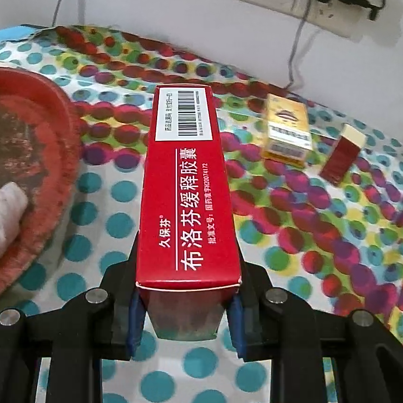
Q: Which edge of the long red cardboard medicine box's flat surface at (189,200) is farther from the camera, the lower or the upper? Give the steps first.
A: Normal (right, down, forward): x=0.05, y=-0.60, z=-0.80
Result: Upper
